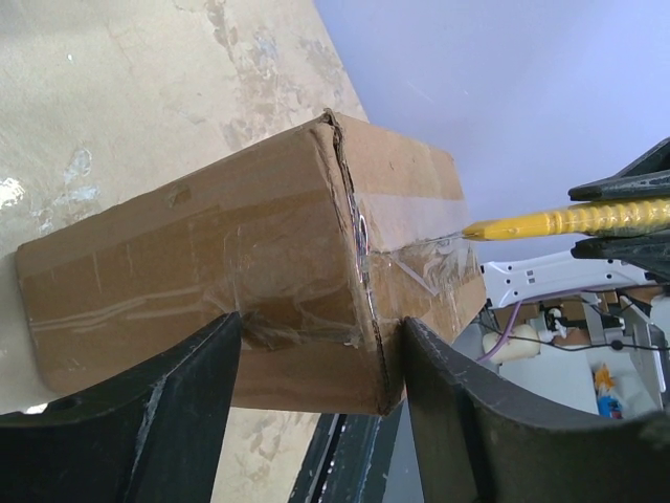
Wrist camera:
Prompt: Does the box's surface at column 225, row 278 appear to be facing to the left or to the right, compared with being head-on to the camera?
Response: left

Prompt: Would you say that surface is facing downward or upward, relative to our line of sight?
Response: down

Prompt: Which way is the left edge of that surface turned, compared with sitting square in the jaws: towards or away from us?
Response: away

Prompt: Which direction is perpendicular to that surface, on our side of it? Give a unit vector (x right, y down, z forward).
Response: (-0.53, 0.10, -0.84)

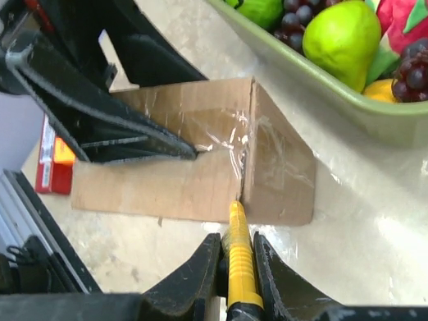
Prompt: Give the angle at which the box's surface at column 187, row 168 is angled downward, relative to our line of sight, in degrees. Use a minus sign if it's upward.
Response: -13

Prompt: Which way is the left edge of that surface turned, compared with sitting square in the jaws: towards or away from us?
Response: away

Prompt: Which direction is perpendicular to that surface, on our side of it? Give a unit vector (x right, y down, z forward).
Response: (-0.47, -0.21, -0.86)

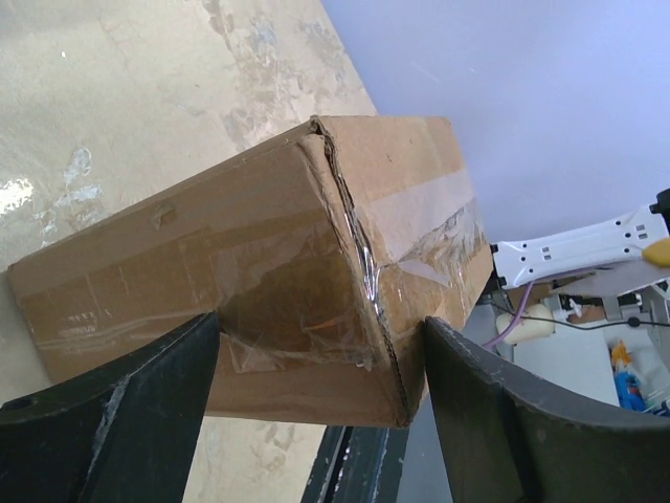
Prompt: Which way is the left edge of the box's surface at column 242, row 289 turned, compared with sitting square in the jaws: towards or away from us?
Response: away

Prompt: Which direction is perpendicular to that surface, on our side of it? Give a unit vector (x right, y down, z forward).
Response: (-0.50, 0.26, -0.82)

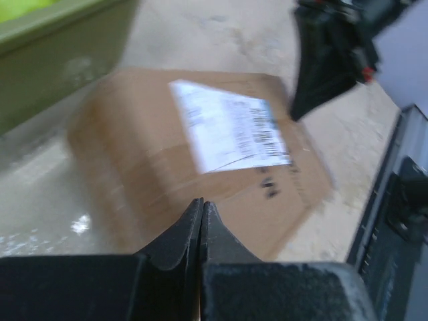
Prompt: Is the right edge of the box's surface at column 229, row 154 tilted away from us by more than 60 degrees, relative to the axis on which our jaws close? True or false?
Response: false

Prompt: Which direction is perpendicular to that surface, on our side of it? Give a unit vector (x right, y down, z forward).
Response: (0.64, -0.35, -0.69)

